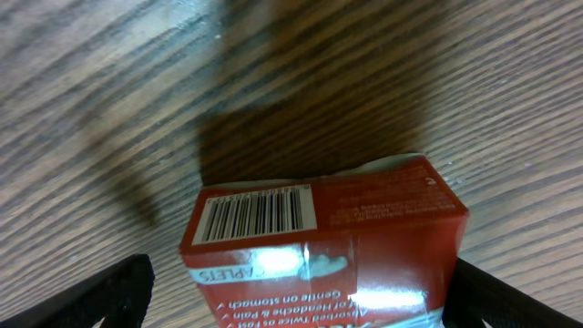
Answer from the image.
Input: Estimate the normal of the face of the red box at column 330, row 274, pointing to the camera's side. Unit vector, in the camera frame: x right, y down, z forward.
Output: x=0.04, y=0.47, z=-0.88
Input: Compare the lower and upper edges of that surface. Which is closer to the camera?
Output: the upper edge
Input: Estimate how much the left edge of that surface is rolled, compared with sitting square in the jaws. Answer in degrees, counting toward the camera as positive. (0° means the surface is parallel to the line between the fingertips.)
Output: 3
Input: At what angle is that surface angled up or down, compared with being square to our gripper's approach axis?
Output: 3 degrees down
